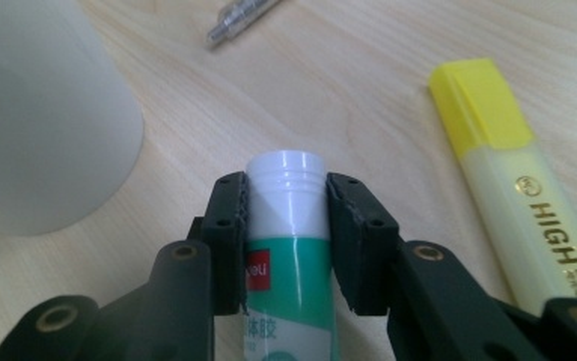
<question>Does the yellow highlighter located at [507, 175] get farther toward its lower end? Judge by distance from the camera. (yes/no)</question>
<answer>No.</answer>
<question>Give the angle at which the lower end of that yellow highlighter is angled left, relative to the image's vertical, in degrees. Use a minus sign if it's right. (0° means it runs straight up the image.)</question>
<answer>-24</answer>
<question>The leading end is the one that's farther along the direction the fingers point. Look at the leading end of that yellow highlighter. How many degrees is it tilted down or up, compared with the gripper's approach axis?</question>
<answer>45° up.</answer>
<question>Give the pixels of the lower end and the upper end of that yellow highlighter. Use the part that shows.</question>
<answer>[569, 312] and [456, 58]</answer>
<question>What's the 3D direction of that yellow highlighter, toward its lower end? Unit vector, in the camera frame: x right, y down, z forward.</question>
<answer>[0.08, 0.89, -0.45]</answer>
